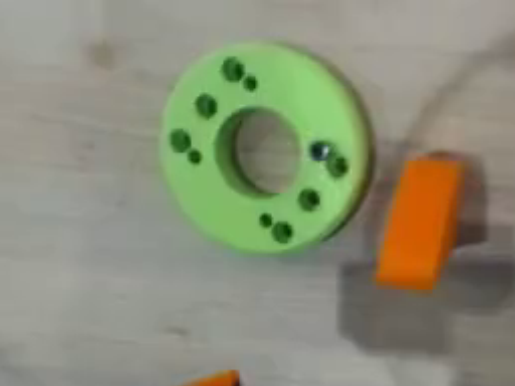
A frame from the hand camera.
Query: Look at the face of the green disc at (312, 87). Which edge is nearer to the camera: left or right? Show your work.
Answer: Normal (right, down, forward): (-0.33, 0.10, -0.94)
Result: Right
